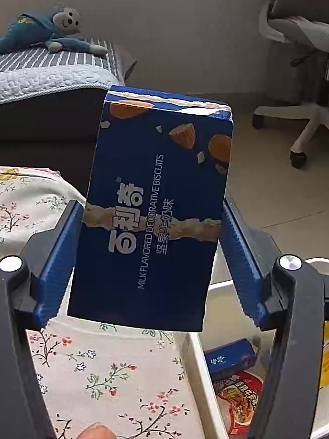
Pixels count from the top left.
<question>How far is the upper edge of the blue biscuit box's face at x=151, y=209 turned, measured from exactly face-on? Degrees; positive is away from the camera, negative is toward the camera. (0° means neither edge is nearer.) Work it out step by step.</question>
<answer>Normal (right, down, forward): [0.07, 0.10, -0.99]
Result: -4</answer>
